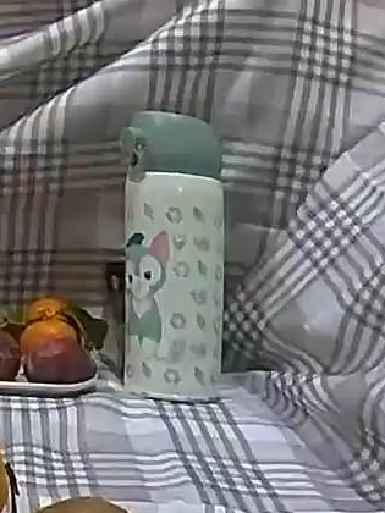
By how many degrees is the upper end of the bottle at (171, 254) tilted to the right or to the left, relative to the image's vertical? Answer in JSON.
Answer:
{"direction": "left", "degrees": 1}
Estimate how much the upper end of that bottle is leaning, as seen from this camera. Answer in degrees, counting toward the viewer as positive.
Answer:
-2
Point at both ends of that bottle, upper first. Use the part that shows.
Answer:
(167, 112) and (170, 398)
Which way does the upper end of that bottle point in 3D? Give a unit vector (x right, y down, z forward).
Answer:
[0.04, -1.00, 0.03]
